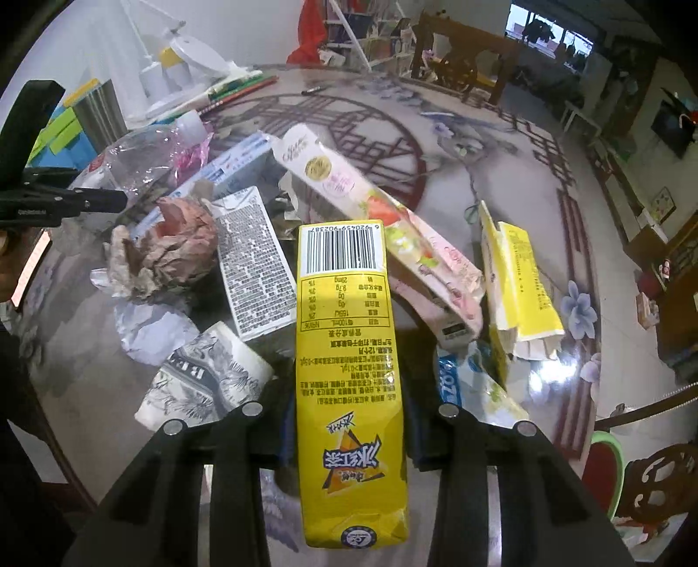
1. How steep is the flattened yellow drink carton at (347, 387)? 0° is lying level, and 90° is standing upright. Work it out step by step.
Ends: upper (340, 221); lower (355, 549)
Axis, lower to upper (right, down, forward): (-0.04, -0.91, 0.41)
Up: (0.03, -0.50, -0.86)
Result: 6 degrees.
